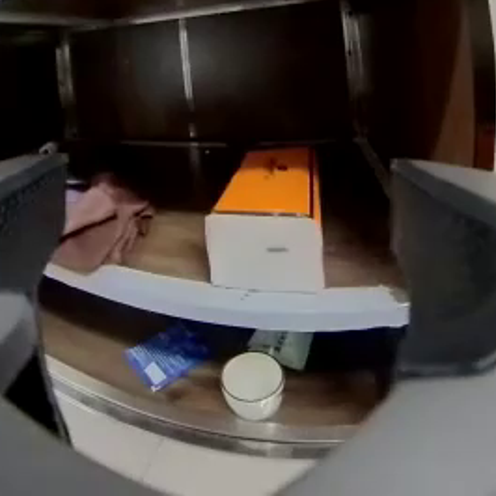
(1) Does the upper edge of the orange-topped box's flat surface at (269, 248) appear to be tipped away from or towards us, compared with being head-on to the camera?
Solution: Towards
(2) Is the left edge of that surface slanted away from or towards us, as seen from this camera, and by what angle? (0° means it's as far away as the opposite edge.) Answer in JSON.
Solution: {"direction": "away", "degrees": 9}
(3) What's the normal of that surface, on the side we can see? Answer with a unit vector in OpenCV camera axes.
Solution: [-0.17, 0.72, -0.67]
